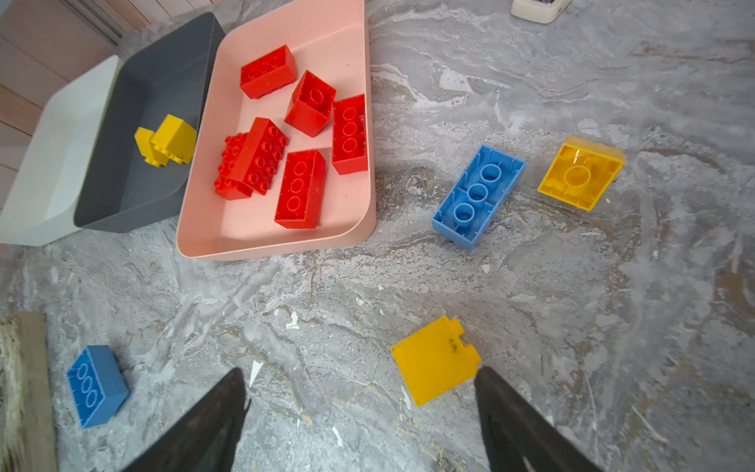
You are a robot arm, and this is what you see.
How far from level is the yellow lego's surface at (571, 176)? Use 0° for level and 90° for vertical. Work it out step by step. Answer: Normal (right, down, forward): x=-0.60, y=0.30, z=-0.74
Up: x=-0.27, y=-0.31, z=-0.91
Result: 42°
